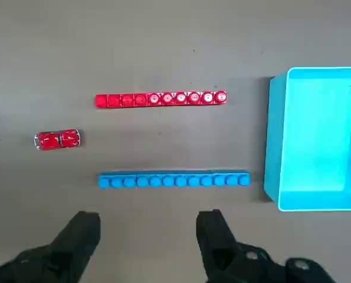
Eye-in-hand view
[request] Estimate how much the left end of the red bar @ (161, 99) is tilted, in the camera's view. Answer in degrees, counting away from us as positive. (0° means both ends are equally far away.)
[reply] 0
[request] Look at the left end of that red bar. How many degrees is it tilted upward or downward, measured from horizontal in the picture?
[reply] 1 degree downward.
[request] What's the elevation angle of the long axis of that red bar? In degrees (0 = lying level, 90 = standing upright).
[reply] 0 degrees.
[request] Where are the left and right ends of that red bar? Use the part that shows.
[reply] (95, 101) and (226, 98)
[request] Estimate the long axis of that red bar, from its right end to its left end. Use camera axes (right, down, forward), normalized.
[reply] [-1.00, 0.02, -0.05]
